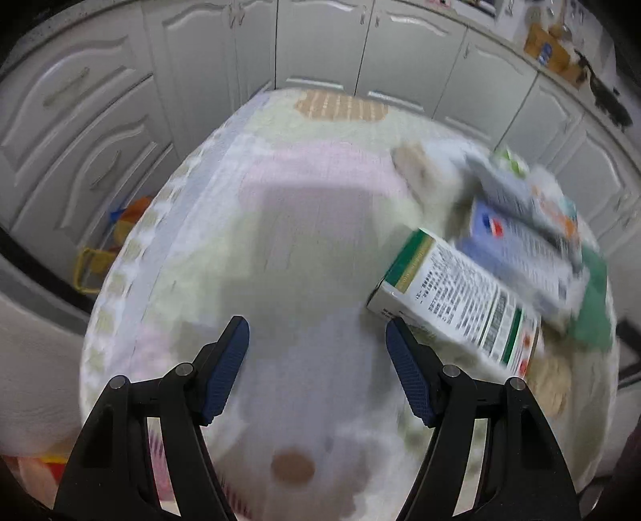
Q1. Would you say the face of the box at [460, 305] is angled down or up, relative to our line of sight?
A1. up

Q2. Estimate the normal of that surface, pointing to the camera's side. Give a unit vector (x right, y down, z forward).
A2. (0.01, -0.45, -0.89)

